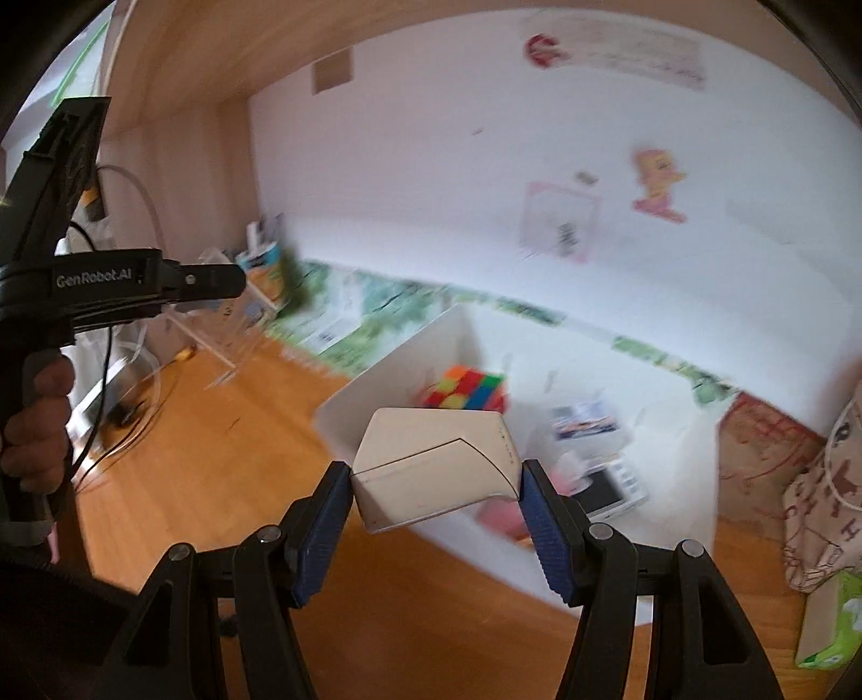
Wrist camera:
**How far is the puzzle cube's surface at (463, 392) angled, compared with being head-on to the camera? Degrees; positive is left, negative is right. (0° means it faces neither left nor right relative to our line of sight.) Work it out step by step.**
Normal (right, down, forward): [-0.20, -0.79, -0.58]
Result: 11

